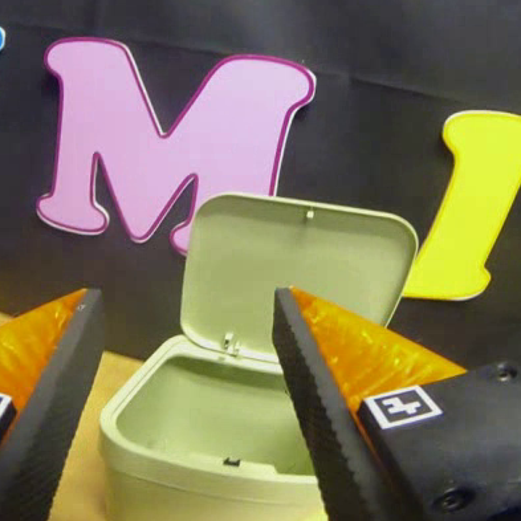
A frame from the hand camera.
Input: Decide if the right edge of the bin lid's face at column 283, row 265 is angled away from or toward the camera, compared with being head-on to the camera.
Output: toward
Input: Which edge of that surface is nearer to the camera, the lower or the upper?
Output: upper
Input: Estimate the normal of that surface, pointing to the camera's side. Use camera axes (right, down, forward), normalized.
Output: (-0.19, 0.43, -0.88)
